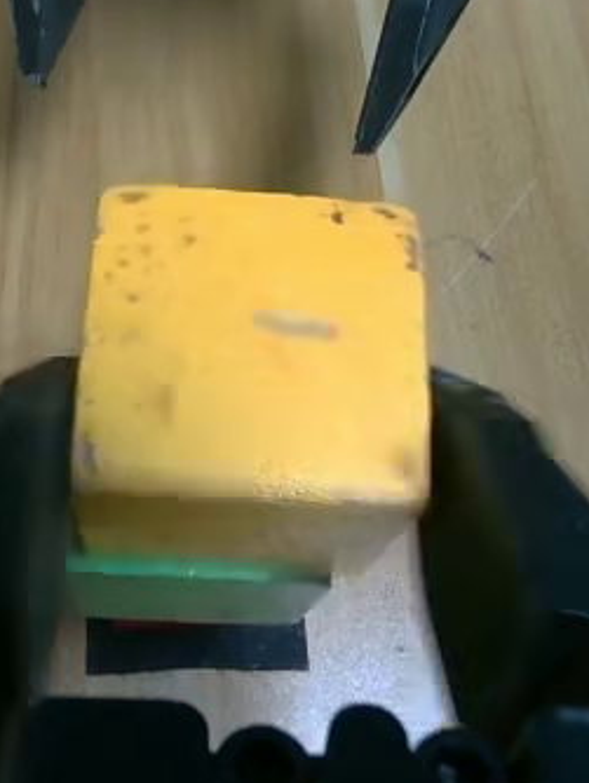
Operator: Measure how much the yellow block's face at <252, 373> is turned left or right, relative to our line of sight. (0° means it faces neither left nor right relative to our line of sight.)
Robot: 6 deg right
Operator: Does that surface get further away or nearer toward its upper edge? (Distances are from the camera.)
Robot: Further away
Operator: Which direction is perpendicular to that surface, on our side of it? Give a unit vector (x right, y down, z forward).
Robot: x=0.13, y=-0.41, z=-0.90
